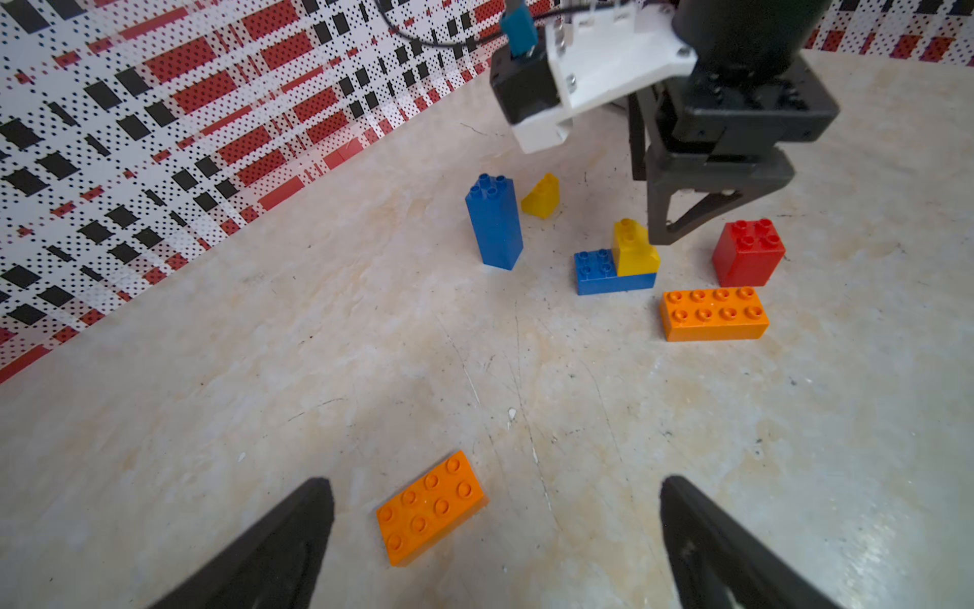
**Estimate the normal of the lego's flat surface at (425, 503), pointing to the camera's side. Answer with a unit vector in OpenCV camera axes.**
(-0.19, -0.58, -0.80)

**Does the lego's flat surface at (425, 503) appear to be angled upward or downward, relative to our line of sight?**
Up

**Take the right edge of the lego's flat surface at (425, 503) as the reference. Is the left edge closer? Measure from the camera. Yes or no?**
No

